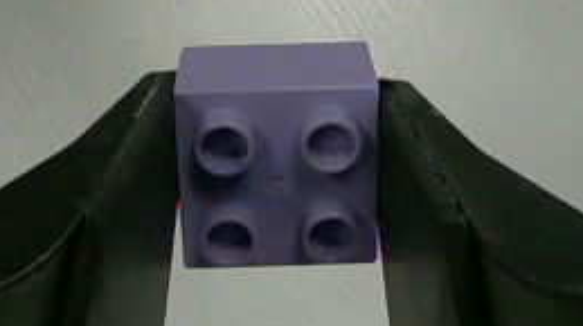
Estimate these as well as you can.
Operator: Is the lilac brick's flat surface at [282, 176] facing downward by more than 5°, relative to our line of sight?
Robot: yes
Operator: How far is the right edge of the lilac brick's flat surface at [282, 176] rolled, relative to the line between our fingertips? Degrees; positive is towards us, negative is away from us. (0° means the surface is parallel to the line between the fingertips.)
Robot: -3
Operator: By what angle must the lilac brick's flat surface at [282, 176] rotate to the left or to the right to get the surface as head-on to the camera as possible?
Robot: turn it 3° to the left
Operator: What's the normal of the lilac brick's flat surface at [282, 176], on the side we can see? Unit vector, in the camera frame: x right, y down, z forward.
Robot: x=0.05, y=0.40, z=-0.91
